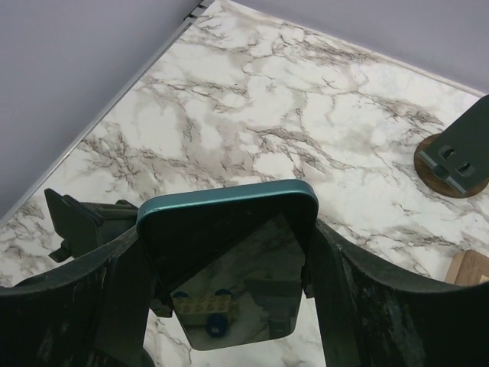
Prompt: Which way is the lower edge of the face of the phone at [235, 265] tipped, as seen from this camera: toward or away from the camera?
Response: Away

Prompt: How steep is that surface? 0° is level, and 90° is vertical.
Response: 66°

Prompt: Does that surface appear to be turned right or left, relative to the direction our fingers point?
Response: Right

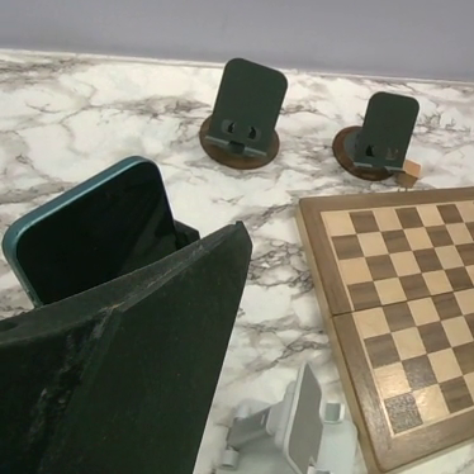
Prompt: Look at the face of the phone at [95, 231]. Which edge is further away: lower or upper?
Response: Lower

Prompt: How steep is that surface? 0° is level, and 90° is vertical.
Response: 70°

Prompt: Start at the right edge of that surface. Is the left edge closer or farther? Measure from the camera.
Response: Closer

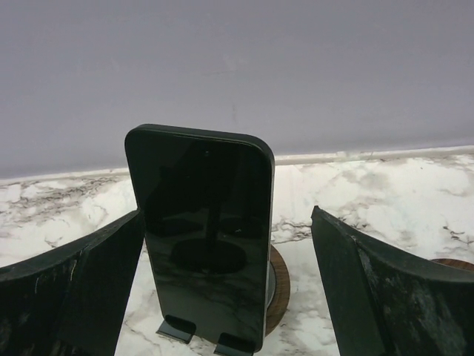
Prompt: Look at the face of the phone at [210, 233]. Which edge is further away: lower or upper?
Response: Lower

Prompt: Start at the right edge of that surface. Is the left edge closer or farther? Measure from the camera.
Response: Farther

